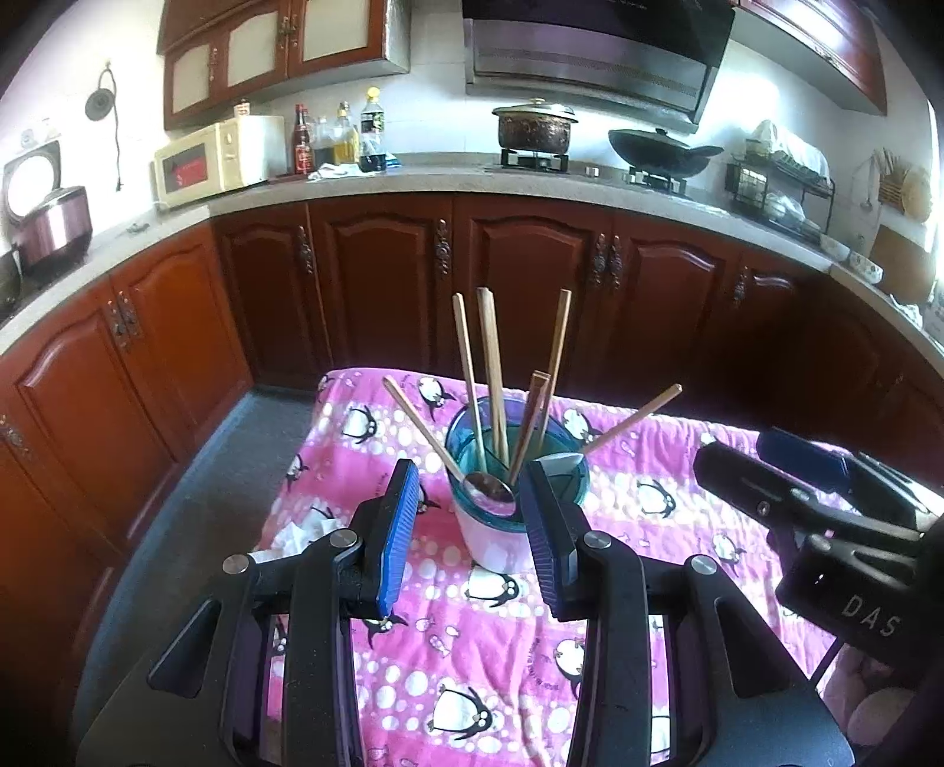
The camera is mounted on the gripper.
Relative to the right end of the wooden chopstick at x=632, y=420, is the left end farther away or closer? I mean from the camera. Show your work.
Ends: left x=581, y=453; right x=681, y=386
Axis, right to left (right, down, forward): (-0.54, 0.55, 0.64)
Result: farther away
